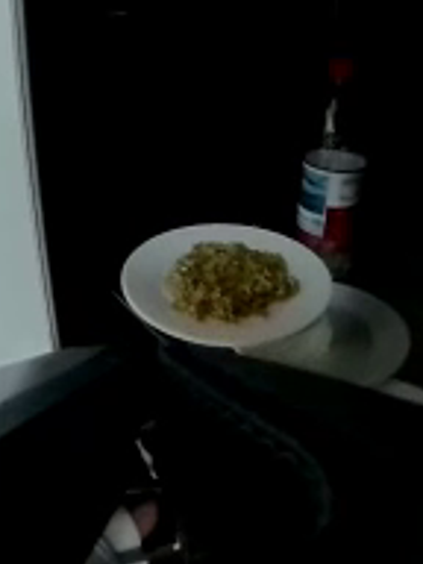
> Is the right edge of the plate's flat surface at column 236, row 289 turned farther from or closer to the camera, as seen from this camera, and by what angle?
5 deg farther from the camera
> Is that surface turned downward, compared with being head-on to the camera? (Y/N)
N
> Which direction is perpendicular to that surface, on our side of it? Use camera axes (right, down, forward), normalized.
[0.02, -0.76, -0.65]
